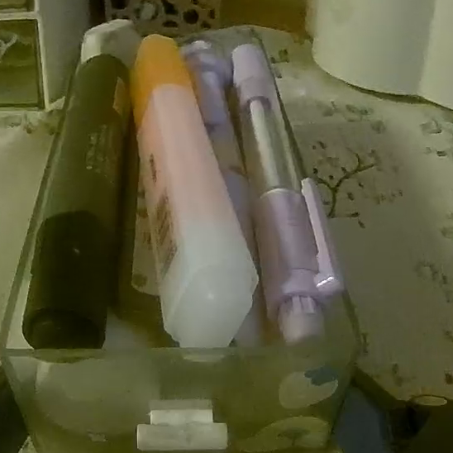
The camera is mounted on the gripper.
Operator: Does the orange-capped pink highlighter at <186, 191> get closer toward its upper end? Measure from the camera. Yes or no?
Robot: no
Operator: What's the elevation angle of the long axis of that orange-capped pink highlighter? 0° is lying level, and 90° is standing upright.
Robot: 3°
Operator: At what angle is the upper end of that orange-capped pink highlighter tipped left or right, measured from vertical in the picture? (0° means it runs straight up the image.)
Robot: left by 13°
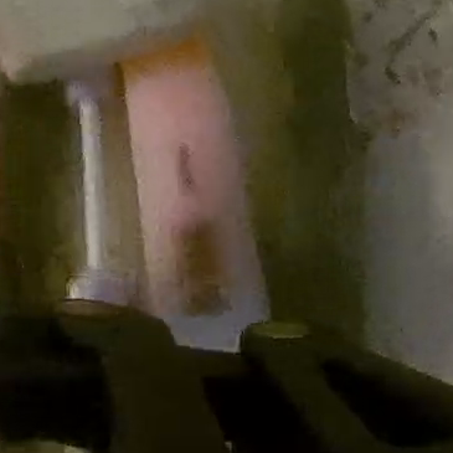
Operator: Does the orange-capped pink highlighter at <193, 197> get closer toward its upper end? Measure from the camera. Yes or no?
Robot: no
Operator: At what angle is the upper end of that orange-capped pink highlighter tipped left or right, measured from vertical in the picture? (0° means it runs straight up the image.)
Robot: left by 8°
